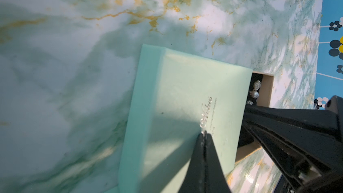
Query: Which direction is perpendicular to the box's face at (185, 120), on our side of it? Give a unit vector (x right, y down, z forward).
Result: (0.47, 0.31, -0.83)
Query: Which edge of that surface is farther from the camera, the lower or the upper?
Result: Lower
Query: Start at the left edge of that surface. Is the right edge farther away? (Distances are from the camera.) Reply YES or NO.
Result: YES
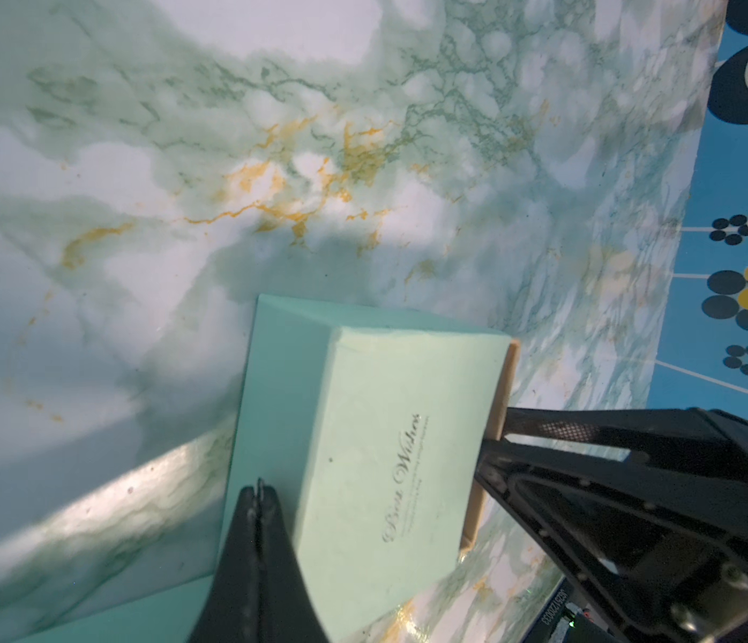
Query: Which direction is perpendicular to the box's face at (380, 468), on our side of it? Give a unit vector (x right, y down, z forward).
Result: (0.77, 0.20, -0.61)
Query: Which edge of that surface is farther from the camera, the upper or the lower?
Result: Lower
